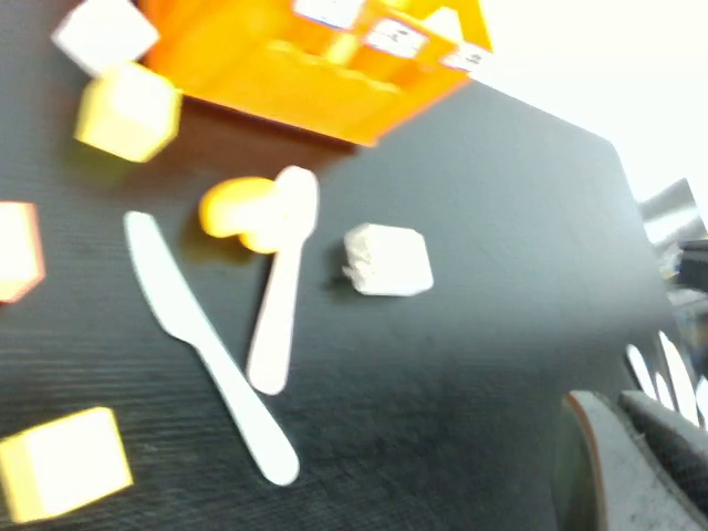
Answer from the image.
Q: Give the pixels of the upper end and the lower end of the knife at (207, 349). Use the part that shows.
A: (120, 216) and (293, 481)
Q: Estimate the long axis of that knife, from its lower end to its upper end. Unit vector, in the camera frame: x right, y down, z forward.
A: [-0.54, -0.84, -0.02]
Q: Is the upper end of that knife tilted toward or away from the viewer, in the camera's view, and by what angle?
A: 1 degree toward
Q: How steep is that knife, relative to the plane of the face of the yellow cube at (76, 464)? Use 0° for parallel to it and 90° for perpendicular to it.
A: 6 degrees
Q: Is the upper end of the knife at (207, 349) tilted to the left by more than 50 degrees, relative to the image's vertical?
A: No
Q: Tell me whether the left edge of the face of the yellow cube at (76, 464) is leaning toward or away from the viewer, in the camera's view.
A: Toward
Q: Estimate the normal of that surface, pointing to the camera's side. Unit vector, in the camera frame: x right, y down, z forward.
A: [0.70, -0.31, -0.64]
